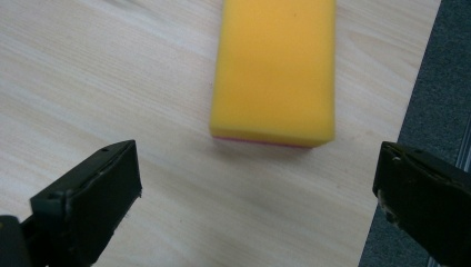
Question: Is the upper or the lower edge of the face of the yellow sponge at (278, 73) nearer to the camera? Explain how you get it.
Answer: Normal (right, down, forward): (0.05, -0.21, -0.98)
Result: Lower.

